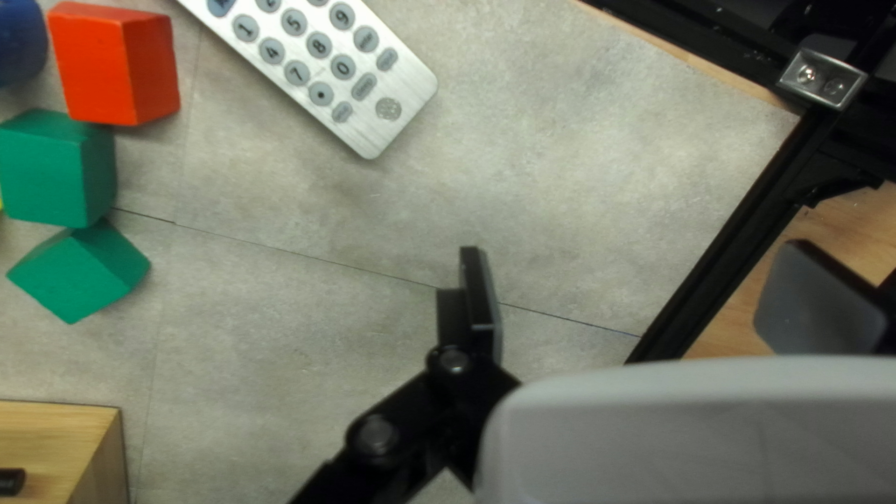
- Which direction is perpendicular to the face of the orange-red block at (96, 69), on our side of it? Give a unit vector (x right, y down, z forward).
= x=0.14, y=0.52, z=-0.84
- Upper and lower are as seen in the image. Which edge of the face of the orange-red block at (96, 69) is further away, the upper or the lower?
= Lower.
